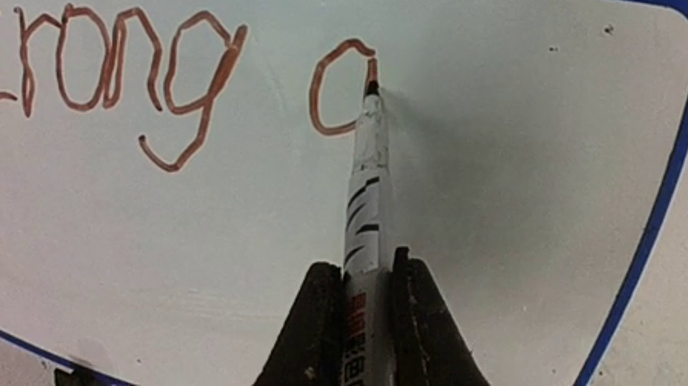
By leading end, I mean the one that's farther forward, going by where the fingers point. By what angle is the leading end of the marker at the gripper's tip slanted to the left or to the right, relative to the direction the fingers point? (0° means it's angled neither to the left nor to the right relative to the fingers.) to the right by 2°
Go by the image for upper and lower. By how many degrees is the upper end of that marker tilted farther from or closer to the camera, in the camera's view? farther from the camera by 52°
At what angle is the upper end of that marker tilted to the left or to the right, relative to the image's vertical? to the right by 2°
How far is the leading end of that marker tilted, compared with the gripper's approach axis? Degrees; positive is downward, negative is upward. 6
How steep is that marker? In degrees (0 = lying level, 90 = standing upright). 25°
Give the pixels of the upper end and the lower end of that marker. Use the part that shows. (x=372, y=80) and (x=363, y=385)
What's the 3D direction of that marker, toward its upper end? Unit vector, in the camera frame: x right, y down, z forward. [0.06, -0.63, 0.78]
